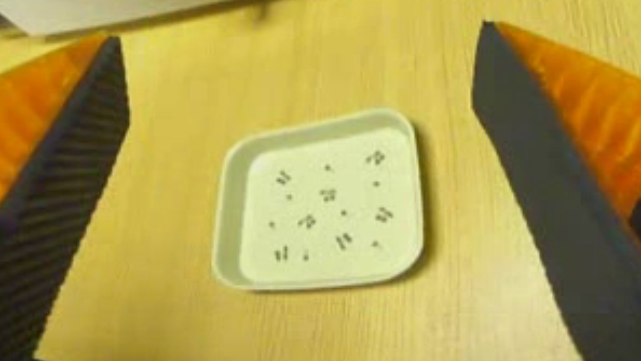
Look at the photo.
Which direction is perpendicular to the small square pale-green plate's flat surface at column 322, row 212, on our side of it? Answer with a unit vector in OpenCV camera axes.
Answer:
x=-0.52, y=-0.30, z=-0.80
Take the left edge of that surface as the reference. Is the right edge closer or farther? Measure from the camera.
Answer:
Closer.
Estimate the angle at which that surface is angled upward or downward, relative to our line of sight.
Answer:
Up by 17°.
